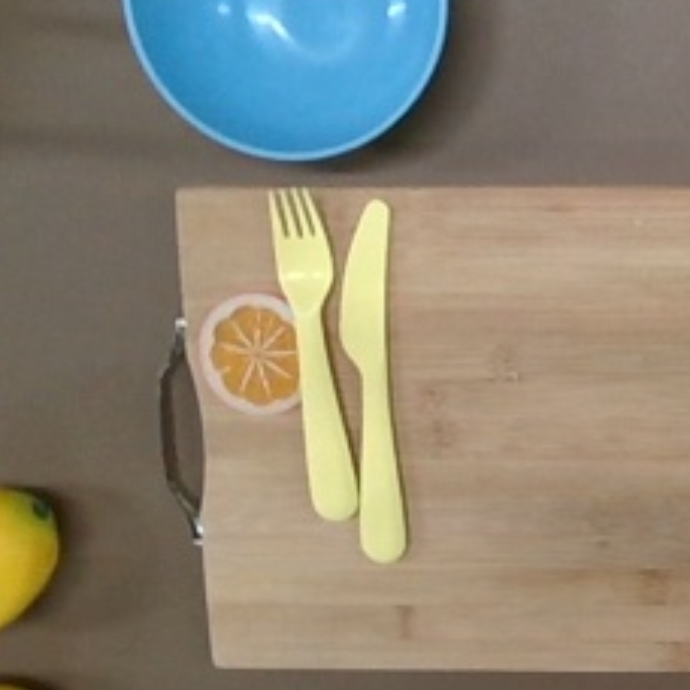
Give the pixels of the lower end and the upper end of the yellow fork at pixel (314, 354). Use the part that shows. (336, 520) and (292, 188)
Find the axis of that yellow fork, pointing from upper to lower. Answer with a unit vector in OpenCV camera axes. x=0.12, y=0.98, z=0.16
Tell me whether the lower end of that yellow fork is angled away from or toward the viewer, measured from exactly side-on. away from the viewer
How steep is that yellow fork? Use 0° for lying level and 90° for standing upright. 0 degrees
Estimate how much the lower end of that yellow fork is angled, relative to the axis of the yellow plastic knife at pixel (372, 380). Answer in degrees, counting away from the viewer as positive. -1
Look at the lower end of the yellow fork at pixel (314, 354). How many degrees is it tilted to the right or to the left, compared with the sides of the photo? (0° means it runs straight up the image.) 8 degrees to the right
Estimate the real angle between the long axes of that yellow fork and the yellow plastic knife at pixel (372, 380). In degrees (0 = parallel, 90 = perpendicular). 3 degrees
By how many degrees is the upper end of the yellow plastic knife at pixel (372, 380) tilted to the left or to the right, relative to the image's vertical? 5 degrees to the left
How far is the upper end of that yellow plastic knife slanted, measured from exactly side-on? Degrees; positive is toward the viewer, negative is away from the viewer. 12
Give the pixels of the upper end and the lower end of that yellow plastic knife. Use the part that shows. (358, 201) and (387, 561)
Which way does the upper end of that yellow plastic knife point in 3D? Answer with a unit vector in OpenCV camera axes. x=-0.08, y=-0.98, z=-0.18
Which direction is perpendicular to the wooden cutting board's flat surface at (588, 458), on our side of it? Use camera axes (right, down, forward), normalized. x=-0.31, y=0.21, z=-0.93
